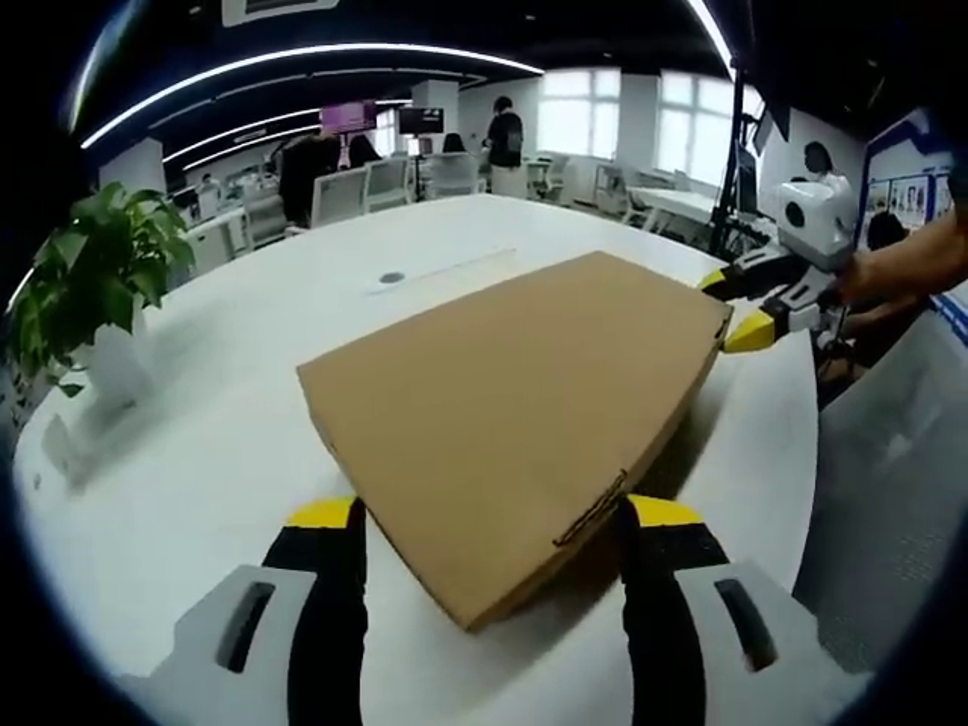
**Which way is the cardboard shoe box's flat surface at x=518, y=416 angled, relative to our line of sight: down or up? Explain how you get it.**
Normal (right, down, forward): [-0.02, -0.77, -0.64]
Result: Up

